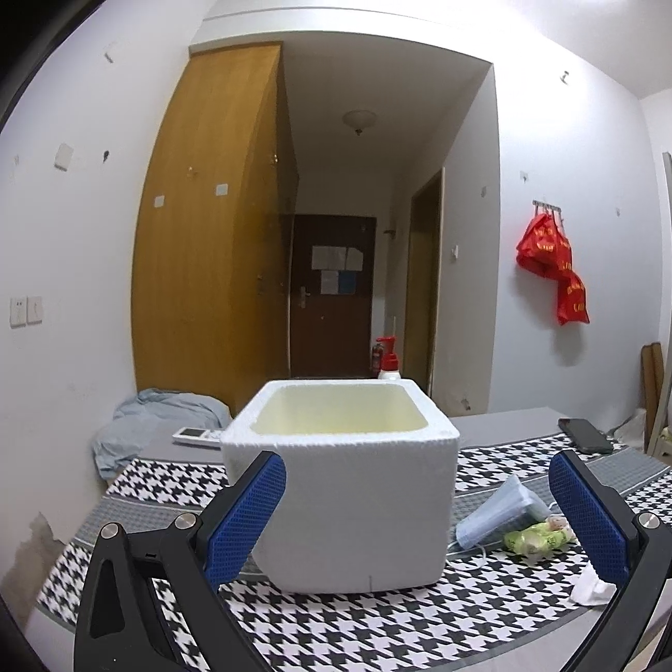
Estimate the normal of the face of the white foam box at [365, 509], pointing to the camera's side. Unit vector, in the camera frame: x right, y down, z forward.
[-0.02, 0.10, -0.99]

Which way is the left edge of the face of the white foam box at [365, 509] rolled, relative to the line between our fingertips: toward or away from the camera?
toward

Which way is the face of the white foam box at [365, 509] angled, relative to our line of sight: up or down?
down

